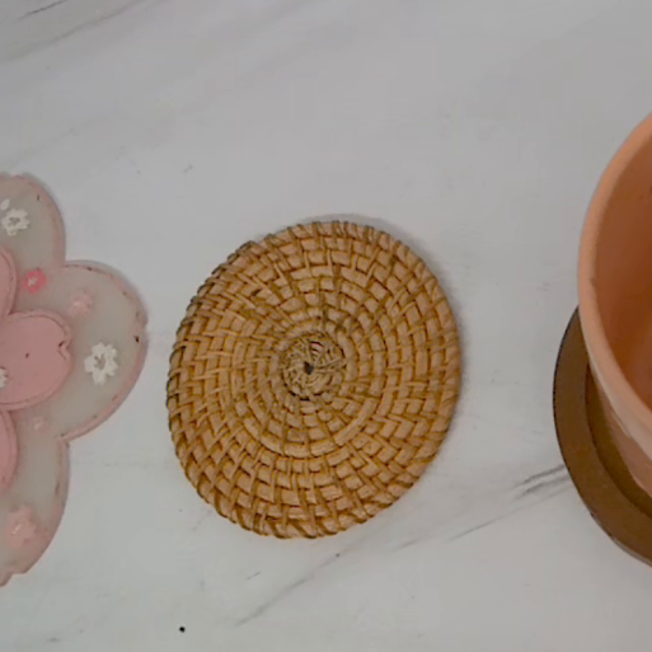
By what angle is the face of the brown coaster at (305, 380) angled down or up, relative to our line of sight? up by 18°
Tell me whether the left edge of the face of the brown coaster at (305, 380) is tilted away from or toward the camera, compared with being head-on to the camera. away
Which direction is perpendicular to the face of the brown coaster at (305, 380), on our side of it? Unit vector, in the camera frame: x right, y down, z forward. (-0.37, -0.34, -0.86)
